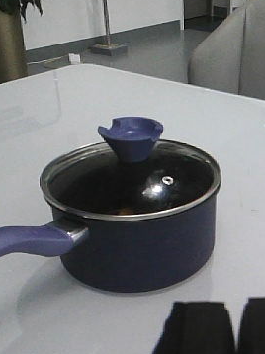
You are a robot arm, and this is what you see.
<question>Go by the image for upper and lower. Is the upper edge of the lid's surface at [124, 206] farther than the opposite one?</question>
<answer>yes</answer>
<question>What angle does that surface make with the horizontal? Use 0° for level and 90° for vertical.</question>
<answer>1 degree</answer>
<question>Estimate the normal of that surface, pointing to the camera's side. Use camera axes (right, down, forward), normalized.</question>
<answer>x=-0.07, y=-0.89, z=-0.46</answer>
